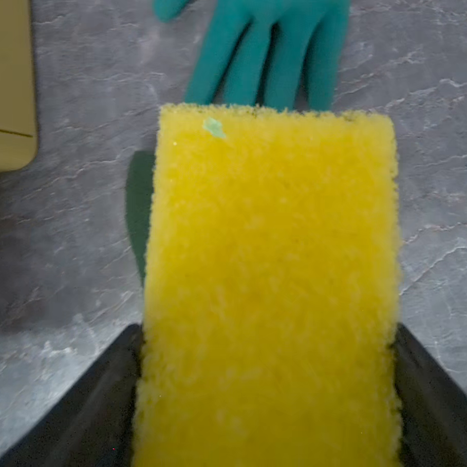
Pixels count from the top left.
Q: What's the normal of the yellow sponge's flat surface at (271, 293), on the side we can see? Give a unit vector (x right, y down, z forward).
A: [-0.03, -0.05, -1.00]
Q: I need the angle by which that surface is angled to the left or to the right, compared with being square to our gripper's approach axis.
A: Right by 3°.
